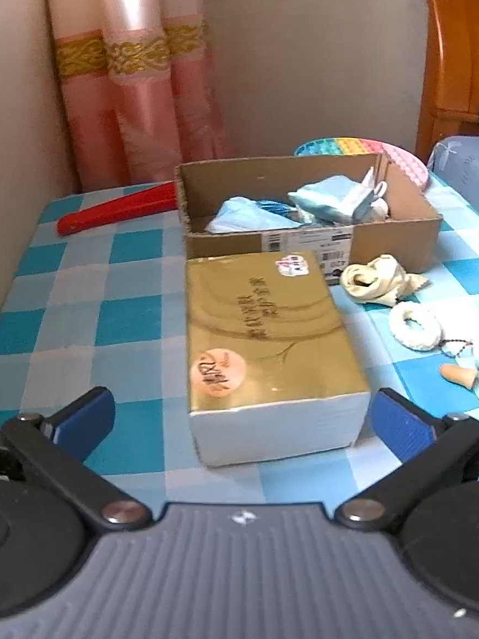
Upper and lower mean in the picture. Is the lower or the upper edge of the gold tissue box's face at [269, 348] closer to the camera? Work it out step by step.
Normal (right, down, forward): (-0.03, -0.71, -0.70)
Result: Lower.
